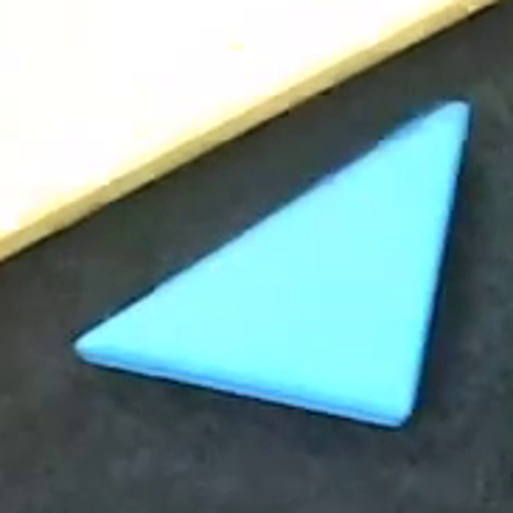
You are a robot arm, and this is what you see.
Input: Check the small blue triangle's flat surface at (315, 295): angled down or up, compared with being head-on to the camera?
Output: up
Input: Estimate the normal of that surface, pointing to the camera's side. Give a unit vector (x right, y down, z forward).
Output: x=-0.02, y=-0.27, z=-0.96
